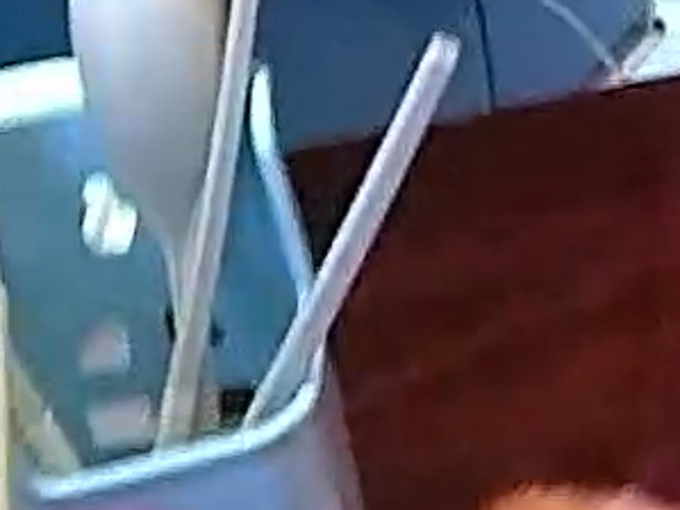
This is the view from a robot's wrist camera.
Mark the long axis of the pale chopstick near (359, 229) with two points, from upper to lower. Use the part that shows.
(450, 36) and (263, 419)

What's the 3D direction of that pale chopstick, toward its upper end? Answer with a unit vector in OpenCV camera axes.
[0.34, -0.70, -0.63]

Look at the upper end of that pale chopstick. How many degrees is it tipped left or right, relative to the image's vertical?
right by 26 deg

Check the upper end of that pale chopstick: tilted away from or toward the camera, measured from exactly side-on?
toward

